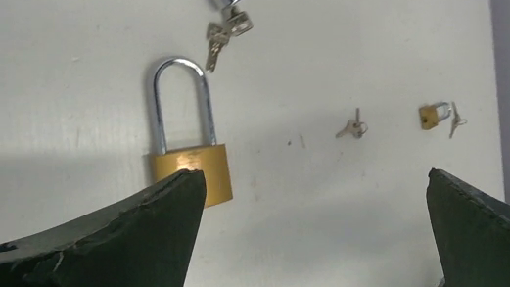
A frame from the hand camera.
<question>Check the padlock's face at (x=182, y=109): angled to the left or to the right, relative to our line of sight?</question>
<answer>Right.</answer>
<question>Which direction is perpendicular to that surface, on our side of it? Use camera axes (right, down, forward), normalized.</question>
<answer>(0.56, -0.01, -0.83)</answer>
